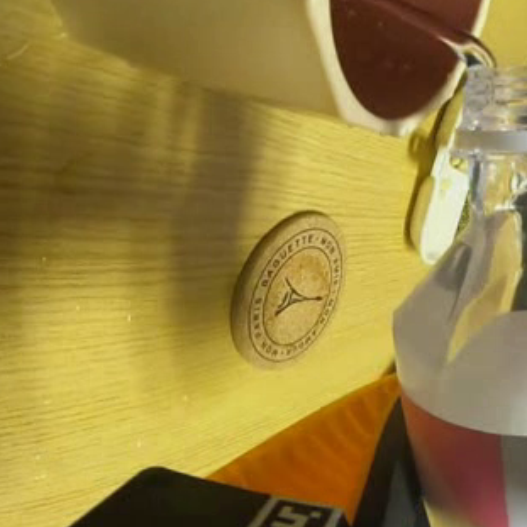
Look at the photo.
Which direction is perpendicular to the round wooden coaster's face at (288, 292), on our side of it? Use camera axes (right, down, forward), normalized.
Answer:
[0.72, 0.26, -0.64]
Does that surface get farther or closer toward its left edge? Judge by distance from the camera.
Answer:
closer
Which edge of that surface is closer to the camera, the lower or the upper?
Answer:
the upper edge
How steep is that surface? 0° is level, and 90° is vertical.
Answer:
2 deg
